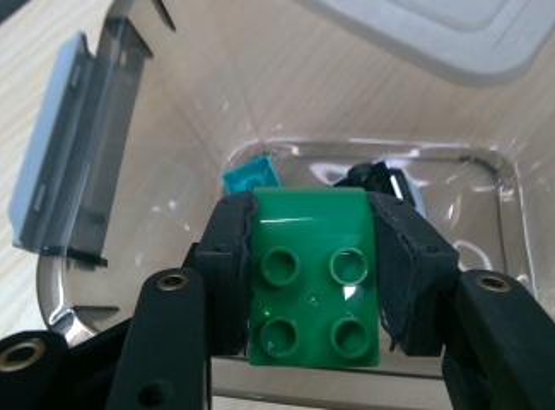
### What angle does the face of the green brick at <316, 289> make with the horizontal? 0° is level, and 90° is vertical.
11 deg

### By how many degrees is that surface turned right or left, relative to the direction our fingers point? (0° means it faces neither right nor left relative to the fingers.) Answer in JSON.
{"direction": "none", "degrees": 0}

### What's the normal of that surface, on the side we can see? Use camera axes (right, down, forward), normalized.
[-0.01, -0.16, -0.99]

